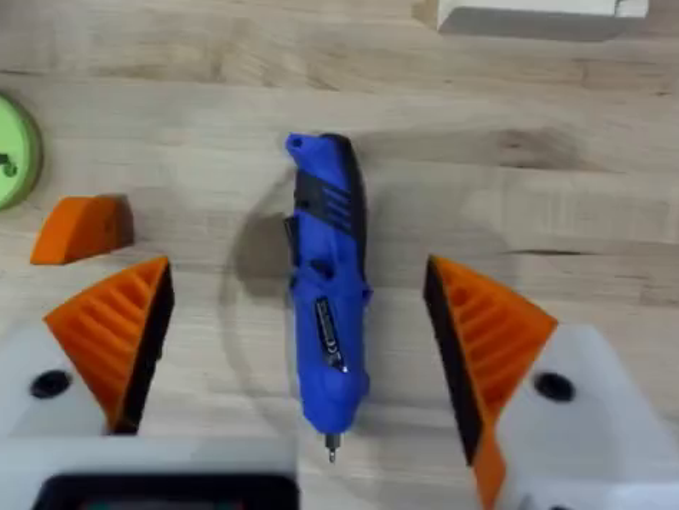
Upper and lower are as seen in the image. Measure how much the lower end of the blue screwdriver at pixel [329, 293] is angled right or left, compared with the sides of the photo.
0°
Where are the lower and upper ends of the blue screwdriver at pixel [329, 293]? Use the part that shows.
[330, 461] and [328, 134]
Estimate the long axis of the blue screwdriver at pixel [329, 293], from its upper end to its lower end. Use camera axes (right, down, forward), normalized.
x=0.01, y=1.00, z=0.05
